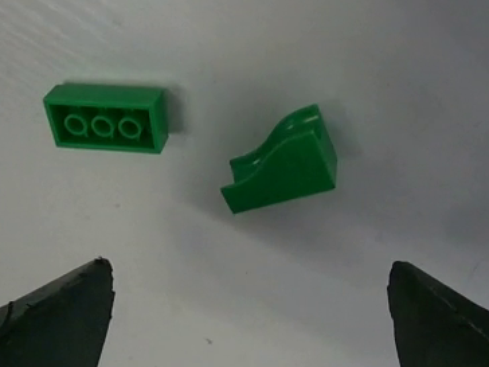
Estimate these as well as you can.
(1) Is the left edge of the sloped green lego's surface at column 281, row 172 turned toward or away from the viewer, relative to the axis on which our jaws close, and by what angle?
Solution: away from the viewer by 7°
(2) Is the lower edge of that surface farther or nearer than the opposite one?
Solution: farther
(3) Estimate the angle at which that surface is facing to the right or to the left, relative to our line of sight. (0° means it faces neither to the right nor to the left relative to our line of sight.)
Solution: to the left by 7°
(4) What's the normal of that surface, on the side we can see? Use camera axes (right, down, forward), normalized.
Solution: x=-0.17, y=0.56, z=-0.81
